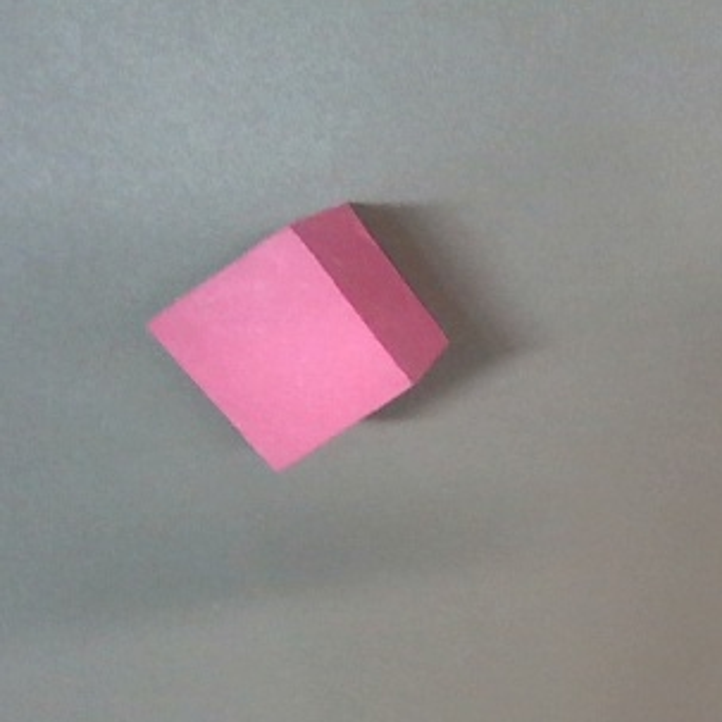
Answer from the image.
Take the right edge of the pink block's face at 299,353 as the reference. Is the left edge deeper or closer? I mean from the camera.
deeper

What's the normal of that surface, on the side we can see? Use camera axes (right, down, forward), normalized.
[-0.30, 0.26, -0.92]

